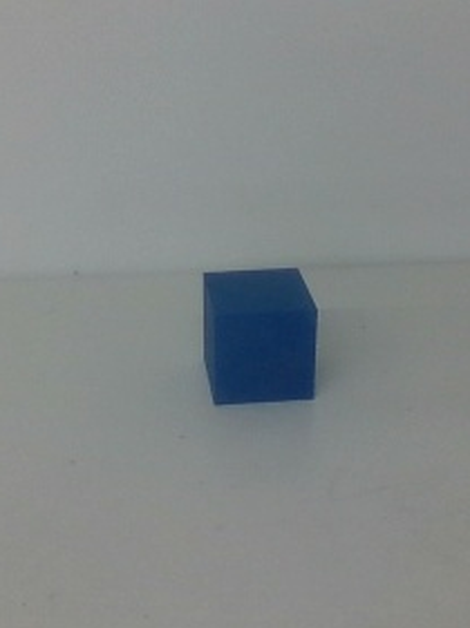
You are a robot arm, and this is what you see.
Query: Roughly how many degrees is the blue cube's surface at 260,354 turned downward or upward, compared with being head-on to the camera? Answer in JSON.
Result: {"direction": "down", "degrees": 35}
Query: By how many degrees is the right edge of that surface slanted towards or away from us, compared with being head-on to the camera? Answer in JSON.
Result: {"direction": "away", "degrees": 8}
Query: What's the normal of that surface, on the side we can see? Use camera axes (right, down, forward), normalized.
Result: x=0.09, y=0.53, z=-0.84
